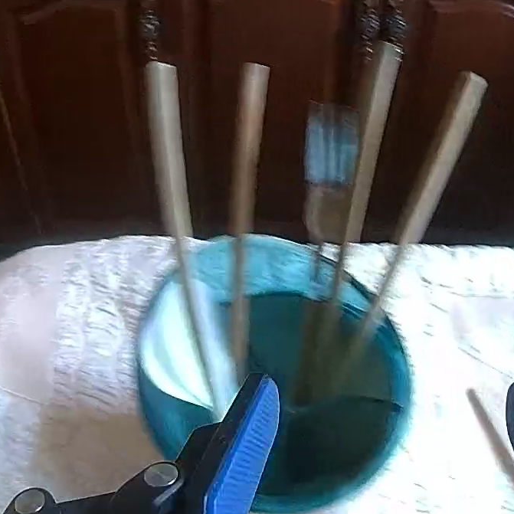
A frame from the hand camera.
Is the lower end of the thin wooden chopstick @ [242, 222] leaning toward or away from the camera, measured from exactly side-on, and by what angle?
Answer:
9° away
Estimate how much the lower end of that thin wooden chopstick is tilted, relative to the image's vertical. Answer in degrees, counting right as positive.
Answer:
-3
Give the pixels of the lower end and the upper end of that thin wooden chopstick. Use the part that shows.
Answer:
[239, 383] and [257, 63]
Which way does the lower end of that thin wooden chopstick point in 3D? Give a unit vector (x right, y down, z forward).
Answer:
x=-0.05, y=0.98, z=0.20
